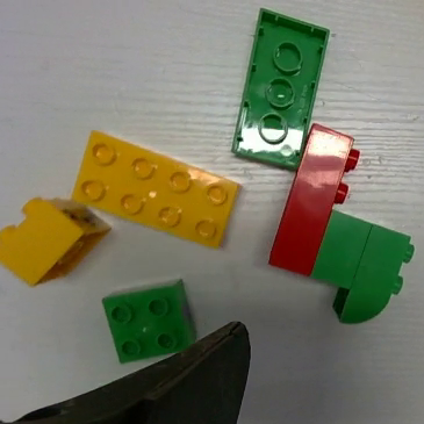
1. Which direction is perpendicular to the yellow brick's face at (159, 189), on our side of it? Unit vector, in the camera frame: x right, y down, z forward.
[-0.13, 0.03, -0.99]
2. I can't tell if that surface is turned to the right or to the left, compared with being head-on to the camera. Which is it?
to the left
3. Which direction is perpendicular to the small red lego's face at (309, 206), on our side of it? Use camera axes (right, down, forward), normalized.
[-0.18, 0.01, -0.98]
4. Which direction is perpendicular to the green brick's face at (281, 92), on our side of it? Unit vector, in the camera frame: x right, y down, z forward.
[-0.11, 0.05, -0.99]
